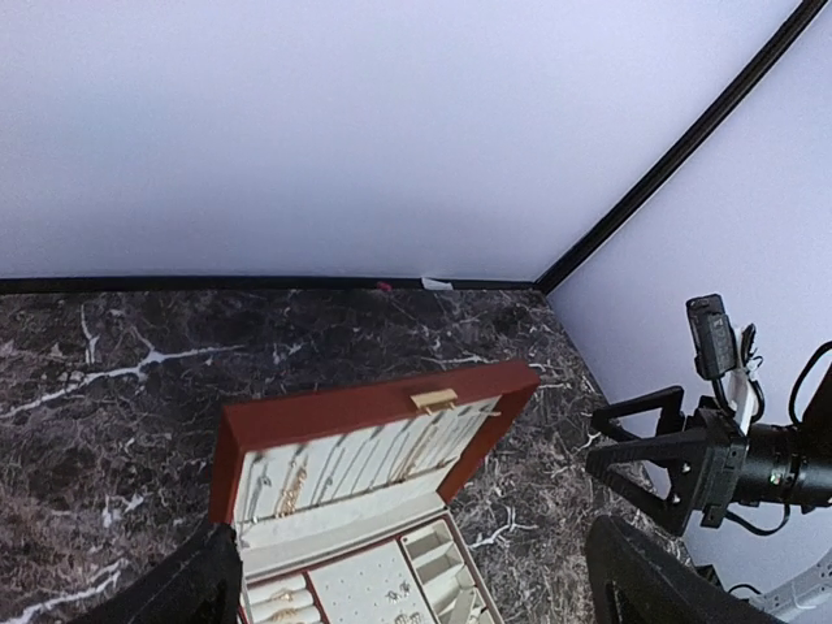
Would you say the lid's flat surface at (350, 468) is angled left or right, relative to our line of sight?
Right.
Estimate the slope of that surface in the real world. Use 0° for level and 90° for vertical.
72 degrees.
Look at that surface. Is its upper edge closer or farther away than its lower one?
Closer.
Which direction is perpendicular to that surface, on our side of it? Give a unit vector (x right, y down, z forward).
x=0.54, y=0.59, z=-0.60
